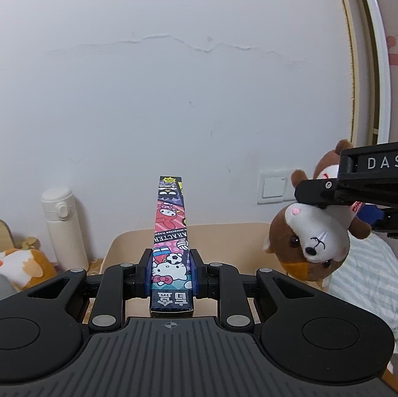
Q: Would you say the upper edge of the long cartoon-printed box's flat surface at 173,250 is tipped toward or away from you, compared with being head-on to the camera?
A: away from me
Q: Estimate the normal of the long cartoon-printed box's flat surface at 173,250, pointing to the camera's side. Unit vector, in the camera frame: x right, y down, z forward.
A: (0.09, -0.87, -0.48)
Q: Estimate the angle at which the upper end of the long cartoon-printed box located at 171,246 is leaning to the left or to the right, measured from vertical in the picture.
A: to the right by 2 degrees
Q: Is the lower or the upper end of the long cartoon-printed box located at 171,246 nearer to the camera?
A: the lower end
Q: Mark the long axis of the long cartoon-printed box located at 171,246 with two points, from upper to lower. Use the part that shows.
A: 173,176 and 168,315
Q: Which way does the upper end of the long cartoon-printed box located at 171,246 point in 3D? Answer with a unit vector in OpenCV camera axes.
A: (-0.08, -0.49, 0.87)
